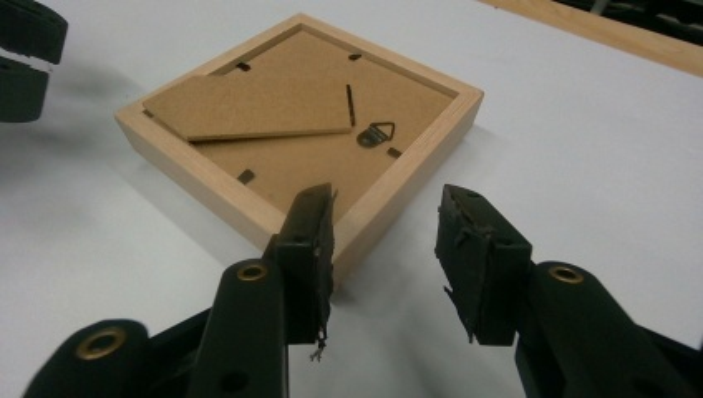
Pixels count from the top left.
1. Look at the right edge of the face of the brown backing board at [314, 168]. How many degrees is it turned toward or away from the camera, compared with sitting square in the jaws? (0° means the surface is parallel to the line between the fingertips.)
away by 2 deg
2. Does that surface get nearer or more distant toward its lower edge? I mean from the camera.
nearer
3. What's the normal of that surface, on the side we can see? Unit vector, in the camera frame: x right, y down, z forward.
[0.04, -0.61, -0.79]
